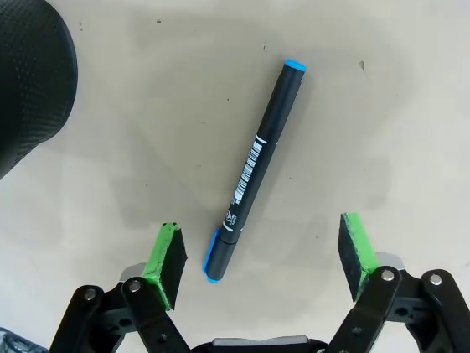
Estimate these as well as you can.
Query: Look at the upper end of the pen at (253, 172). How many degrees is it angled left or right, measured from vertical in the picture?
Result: 22 deg right
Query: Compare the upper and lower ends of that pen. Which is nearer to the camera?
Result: upper
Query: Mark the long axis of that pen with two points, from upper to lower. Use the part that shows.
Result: (297, 62) and (209, 281)
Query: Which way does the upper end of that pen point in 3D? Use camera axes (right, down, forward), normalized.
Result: (0.30, -0.82, -0.49)
